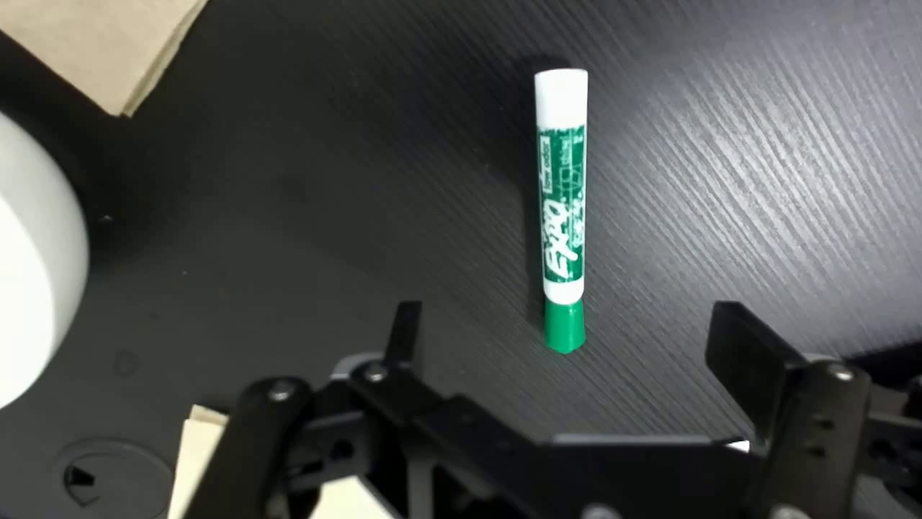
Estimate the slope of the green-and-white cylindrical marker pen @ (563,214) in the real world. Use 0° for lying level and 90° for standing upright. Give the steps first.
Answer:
Ends: upper (564,69); lower (562,352)
Axis, lower to upper (right, down, forward): x=-0.09, y=-0.88, z=-0.48
Up: x=0.01, y=0.46, z=-0.89
Result: 1 deg
